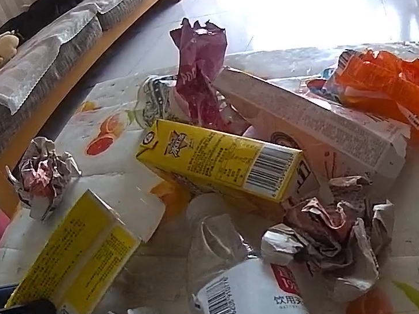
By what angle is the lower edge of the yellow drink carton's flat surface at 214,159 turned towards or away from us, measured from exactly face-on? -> 29 degrees towards us
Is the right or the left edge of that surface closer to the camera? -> The right edge
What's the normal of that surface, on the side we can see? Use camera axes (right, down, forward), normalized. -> x=-0.48, y=-0.43, z=-0.76
